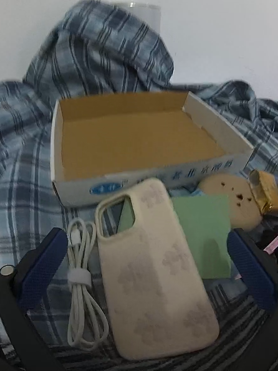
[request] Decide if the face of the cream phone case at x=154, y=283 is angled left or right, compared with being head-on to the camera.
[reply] left
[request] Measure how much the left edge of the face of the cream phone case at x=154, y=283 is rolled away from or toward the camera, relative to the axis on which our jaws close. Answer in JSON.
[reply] {"direction": "away", "degrees": 24}
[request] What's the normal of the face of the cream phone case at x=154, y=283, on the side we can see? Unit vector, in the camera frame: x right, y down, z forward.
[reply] (-0.42, -0.55, -0.72)
